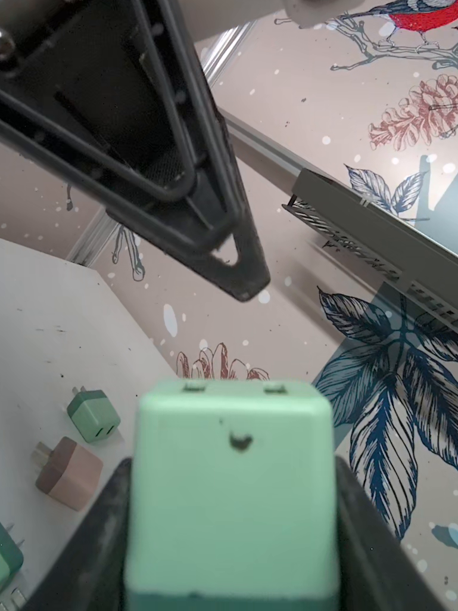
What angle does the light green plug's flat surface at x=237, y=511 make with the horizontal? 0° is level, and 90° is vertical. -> 75 degrees
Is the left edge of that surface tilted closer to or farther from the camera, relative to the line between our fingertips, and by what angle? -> closer by 3 degrees
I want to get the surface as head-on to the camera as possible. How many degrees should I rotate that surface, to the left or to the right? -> turn it left by 4 degrees
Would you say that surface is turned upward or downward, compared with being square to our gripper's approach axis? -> up
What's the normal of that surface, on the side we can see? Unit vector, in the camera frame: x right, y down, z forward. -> [0.05, -0.07, -1.00]
